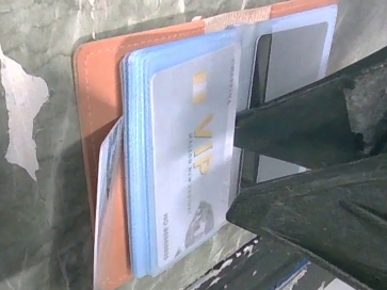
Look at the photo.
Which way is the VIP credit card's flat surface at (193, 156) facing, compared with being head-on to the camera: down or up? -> down
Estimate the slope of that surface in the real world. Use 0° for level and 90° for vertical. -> 2°
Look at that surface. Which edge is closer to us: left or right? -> the left edge
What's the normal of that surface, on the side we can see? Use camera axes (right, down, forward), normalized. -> x=0.75, y=0.27, z=-0.60
